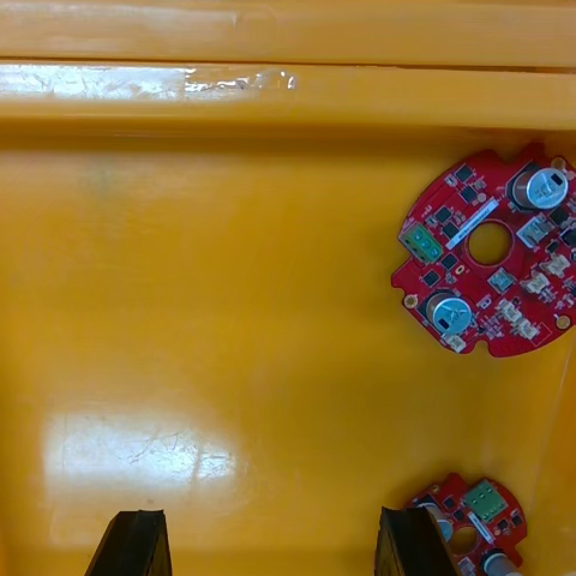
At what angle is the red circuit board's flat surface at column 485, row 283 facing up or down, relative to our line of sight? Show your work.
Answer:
Normal (right, down, forward): [-0.07, 0.17, -0.98]
Result: down by 10 degrees
